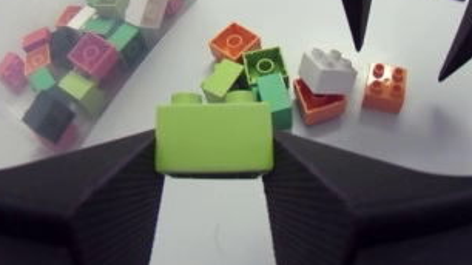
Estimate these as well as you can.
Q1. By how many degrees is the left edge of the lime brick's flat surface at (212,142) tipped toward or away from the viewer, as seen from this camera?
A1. Away by 5°

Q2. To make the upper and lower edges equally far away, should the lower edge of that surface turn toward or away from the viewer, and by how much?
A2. Turn it away from the viewer by 7°

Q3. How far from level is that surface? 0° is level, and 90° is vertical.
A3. 19°

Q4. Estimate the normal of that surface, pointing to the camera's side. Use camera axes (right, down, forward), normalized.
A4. x=-0.02, y=-0.15, z=-0.99

